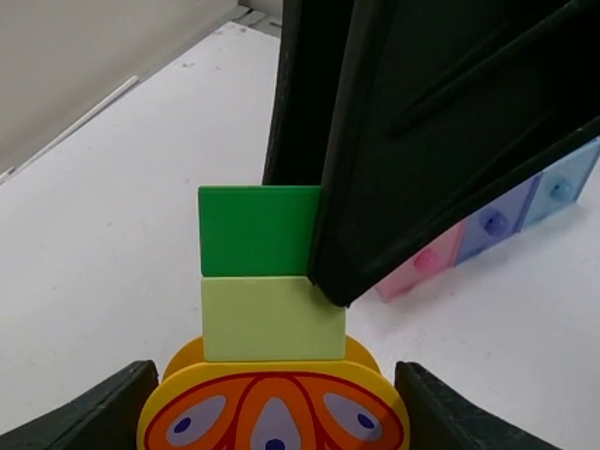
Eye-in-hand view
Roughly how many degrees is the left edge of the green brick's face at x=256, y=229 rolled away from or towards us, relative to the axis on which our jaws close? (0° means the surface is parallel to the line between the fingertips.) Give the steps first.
Normal (right, down, forward): [0.07, -0.01, -1.00]
Line between the fingertips: [1.00, -0.01, 0.00]
Result: towards by 4°

